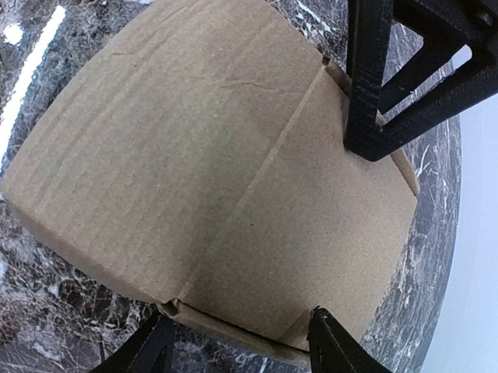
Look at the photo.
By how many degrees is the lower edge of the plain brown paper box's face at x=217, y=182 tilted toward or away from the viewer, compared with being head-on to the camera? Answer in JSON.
{"direction": "toward", "degrees": 1}
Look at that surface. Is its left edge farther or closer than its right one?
Closer
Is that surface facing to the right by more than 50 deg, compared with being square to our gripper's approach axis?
No
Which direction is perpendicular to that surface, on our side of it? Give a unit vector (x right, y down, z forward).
(0.46, 0.00, -0.89)
